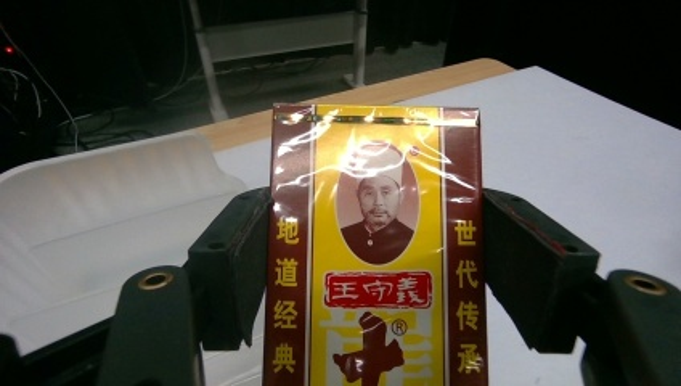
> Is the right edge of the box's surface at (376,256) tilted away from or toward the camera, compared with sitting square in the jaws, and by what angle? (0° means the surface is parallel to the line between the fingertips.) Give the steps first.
Normal (right, down, forward): [0.01, -0.19, -0.98]
Line between the fingertips: [1.00, 0.00, 0.00]
Result: 0°
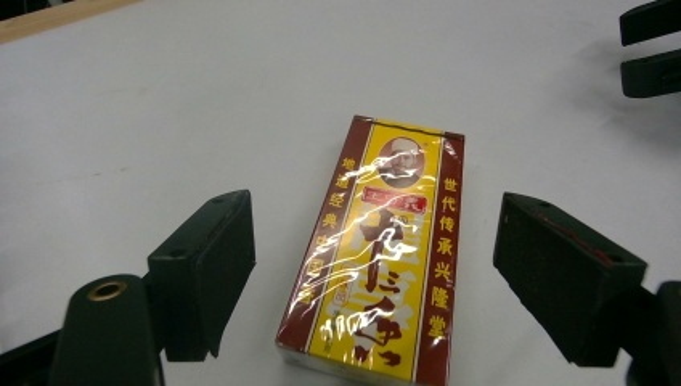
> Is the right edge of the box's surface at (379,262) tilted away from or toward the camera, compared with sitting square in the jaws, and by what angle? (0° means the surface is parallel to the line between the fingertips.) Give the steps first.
Normal (right, down, forward): [0.02, -0.58, -0.81]
Line between the fingertips: [1.00, 0.00, 0.00]
Result: 1° away
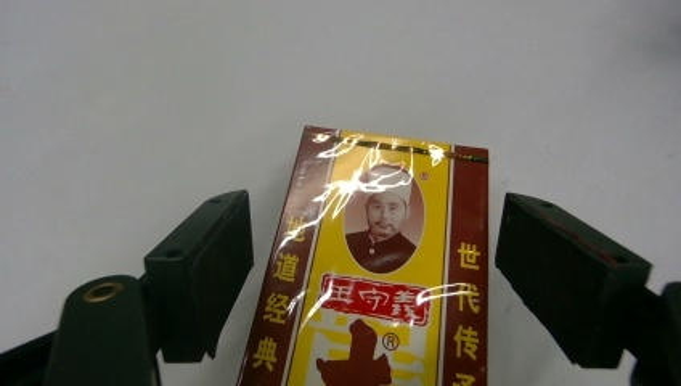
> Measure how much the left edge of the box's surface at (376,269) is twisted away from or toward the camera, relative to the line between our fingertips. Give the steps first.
Normal (right, down, forward): [-0.01, -0.42, -0.91]
Line between the fingertips: [1.00, 0.00, 0.00]
Result: 1° away
